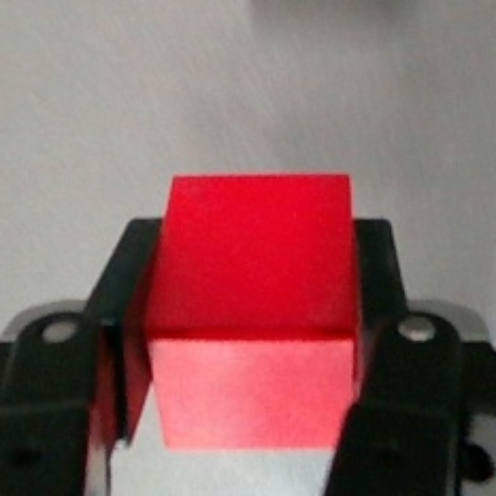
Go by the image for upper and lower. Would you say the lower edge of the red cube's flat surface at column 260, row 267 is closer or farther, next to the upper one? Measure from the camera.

closer

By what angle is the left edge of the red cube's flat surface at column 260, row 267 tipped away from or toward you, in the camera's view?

away by 1°

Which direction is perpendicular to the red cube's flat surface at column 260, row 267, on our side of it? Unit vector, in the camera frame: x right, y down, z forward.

x=-0.03, y=-0.69, z=-0.73

